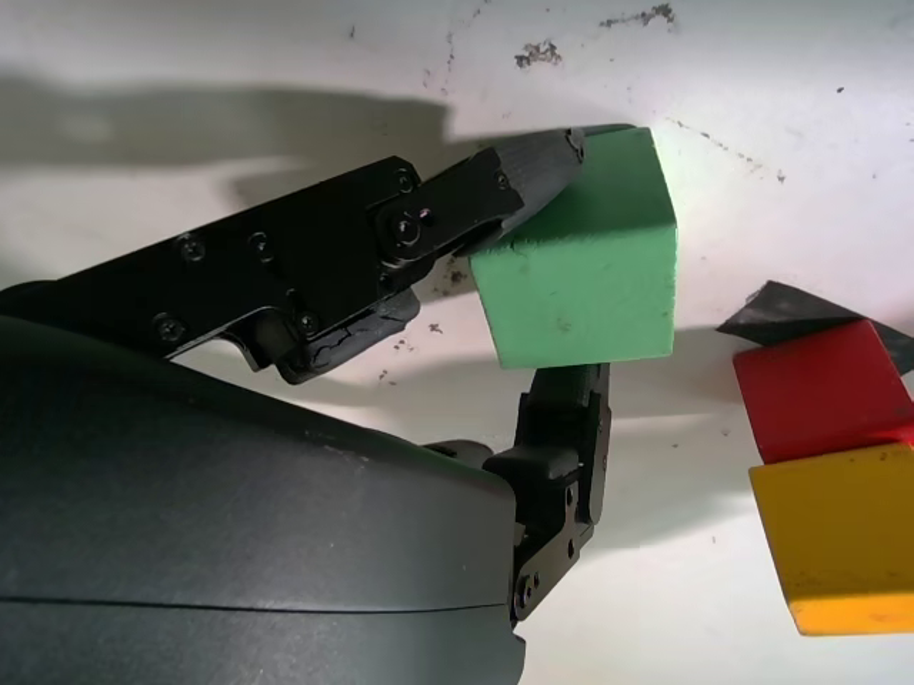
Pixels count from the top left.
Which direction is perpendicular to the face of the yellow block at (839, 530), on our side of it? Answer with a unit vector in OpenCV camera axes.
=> (-0.57, -0.43, -0.70)
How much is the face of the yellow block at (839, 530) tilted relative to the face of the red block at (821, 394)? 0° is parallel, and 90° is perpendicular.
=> 12°
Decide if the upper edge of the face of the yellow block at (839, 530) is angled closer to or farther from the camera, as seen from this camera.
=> farther
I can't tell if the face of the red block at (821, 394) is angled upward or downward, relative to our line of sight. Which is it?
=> up
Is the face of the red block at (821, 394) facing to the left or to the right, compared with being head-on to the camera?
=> left
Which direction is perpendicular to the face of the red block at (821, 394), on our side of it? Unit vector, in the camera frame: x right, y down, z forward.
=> (-0.59, -0.58, -0.56)
